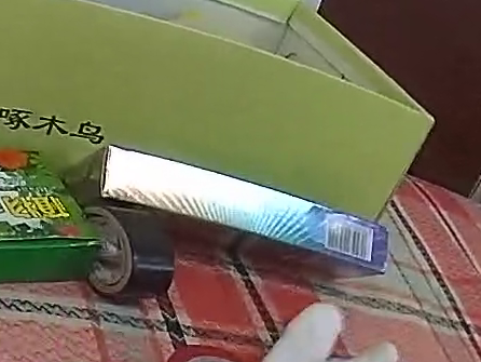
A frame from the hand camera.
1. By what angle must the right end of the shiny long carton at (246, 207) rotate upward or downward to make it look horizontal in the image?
turn it 18 deg up
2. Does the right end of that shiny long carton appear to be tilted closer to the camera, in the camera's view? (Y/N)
N
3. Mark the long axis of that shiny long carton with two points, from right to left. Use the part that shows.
(388, 257) and (100, 164)
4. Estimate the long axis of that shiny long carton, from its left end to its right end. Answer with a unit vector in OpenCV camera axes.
(0.84, 0.26, 0.48)
